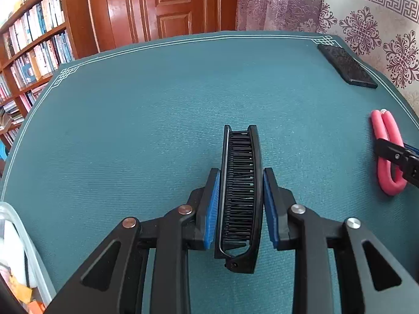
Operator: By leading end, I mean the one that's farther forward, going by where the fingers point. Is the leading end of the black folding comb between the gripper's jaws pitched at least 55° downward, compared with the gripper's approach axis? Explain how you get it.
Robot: Ends: upper (243, 124); lower (236, 273)
Axis, lower to upper (right, down, forward): x=0.13, y=-0.88, z=0.46
Fingers: x=0.14, y=-0.42, z=0.90
Result: no
